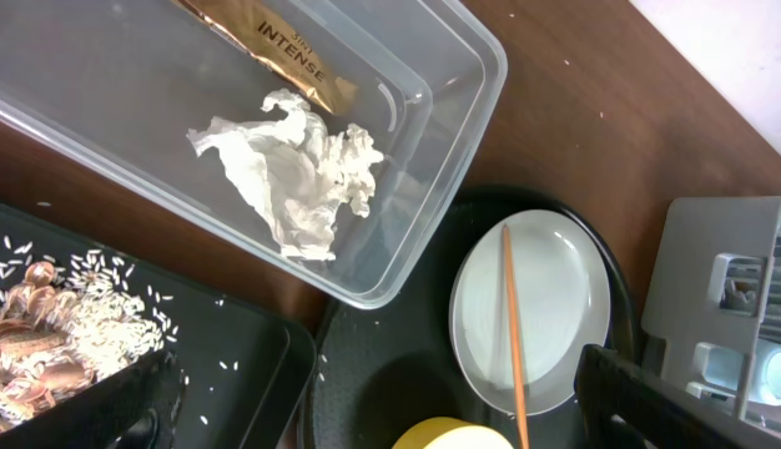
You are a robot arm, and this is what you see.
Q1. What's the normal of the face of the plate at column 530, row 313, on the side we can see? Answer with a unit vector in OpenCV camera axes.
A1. (0.42, -0.01, -0.91)

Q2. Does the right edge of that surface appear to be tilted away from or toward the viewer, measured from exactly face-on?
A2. away from the viewer

